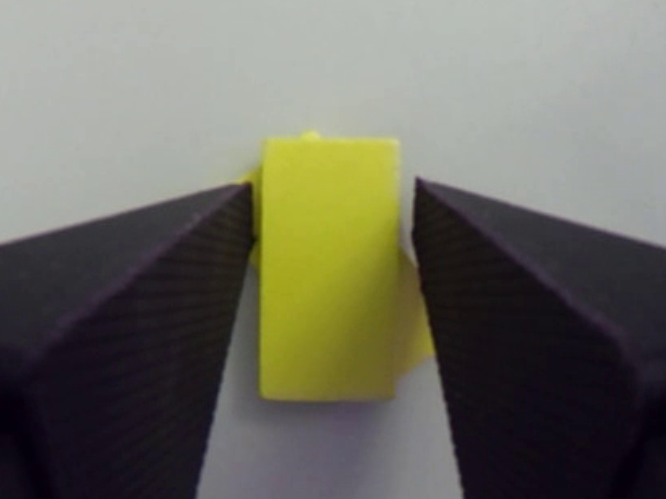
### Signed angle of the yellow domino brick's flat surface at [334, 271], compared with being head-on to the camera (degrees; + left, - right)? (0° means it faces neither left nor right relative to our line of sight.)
-2

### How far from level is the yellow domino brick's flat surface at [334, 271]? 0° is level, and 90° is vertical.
6°

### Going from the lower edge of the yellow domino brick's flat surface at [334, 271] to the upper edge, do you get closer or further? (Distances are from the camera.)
closer

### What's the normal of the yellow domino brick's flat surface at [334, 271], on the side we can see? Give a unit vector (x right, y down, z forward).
(0.04, 0.19, -0.98)

